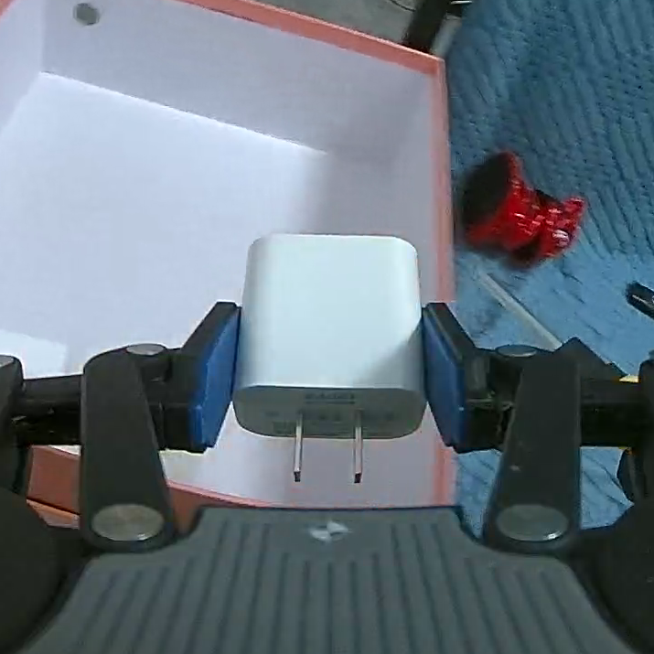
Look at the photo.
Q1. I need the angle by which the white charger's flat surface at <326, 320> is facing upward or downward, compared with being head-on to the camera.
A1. 32 deg up

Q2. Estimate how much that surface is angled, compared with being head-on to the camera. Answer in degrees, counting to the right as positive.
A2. -1

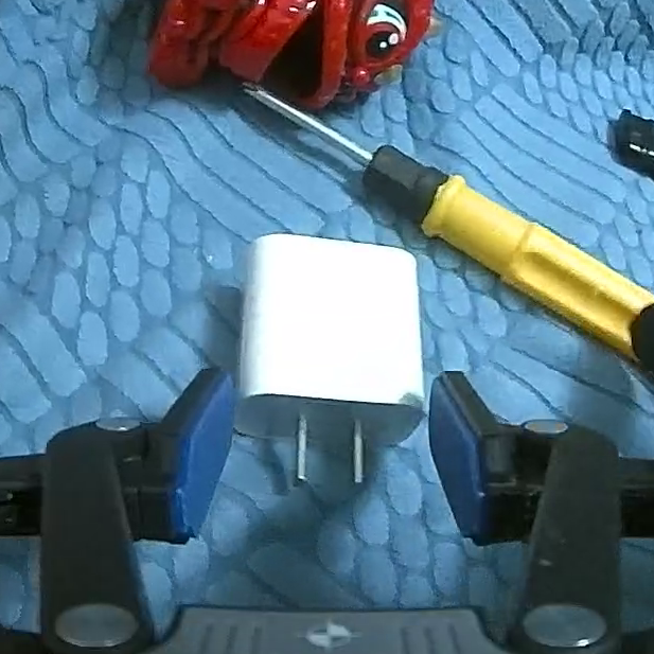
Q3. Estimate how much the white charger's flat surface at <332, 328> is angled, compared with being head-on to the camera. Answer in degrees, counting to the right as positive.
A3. 8

